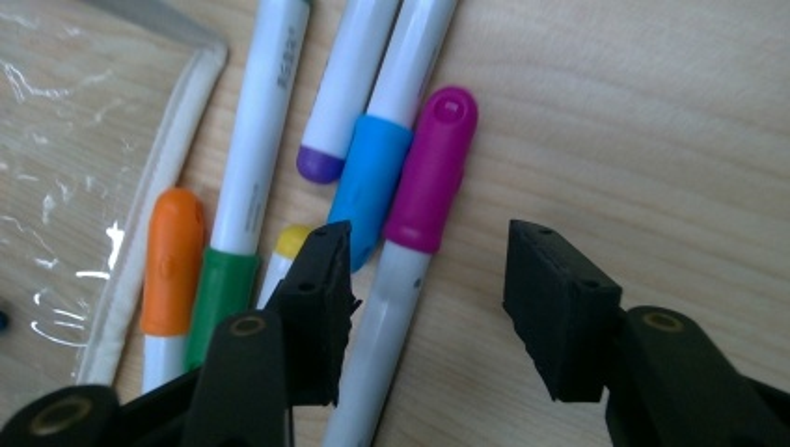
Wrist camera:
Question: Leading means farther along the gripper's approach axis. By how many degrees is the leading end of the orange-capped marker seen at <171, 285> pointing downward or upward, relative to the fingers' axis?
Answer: Up by 74 degrees

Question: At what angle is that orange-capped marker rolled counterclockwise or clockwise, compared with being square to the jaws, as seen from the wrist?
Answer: CW by 6 degrees

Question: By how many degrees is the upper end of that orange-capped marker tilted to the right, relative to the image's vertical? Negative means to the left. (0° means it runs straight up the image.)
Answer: 5

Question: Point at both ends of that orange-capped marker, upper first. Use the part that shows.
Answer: <180, 188> and <161, 390>

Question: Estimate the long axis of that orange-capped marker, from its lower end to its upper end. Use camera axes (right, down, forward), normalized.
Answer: (0.11, -0.99, -0.03)

